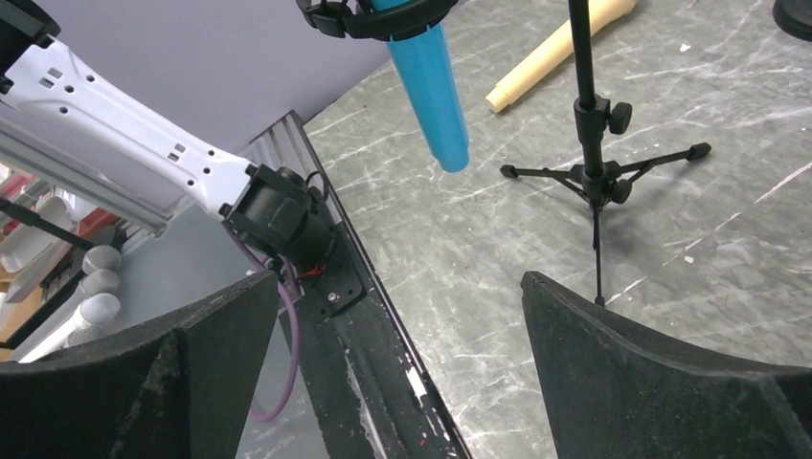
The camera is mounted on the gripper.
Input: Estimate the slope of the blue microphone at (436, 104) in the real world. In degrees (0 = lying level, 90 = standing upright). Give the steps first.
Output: Ends: upper (413, 31); lower (458, 171)
Axis, lower to upper (right, down, forward): x=-0.29, y=-0.45, z=-0.85
Up: x=-0.41, y=-0.45, z=-0.79
Result: 83 degrees.
